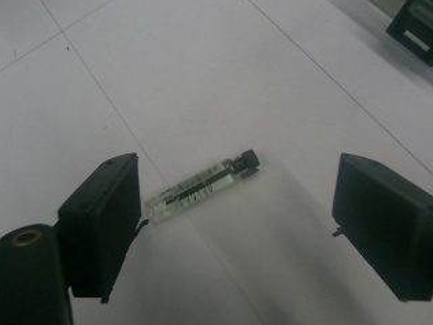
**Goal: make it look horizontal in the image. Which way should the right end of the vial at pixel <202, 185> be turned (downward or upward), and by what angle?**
turn it 27 degrees downward

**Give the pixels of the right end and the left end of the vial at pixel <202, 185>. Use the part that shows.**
<257, 157> and <147, 214>

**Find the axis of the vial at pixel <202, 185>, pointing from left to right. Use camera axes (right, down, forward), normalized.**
(0.89, -0.46, -0.02)

